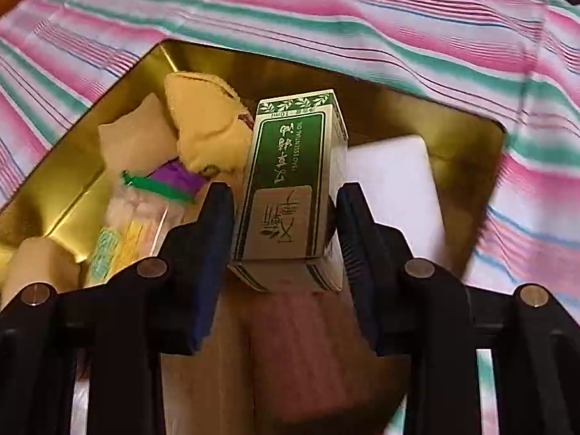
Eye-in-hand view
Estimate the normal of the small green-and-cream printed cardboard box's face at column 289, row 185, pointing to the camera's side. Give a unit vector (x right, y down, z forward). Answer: x=-0.30, y=-0.46, z=-0.84
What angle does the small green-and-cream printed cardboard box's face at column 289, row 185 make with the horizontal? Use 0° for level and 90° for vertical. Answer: 4°.
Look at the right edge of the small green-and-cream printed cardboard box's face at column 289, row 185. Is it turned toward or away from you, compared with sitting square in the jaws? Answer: Toward me.
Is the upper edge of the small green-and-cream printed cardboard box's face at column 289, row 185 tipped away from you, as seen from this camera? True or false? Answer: True.
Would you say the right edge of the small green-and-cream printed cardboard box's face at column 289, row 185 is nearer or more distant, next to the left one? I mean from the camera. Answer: Nearer.
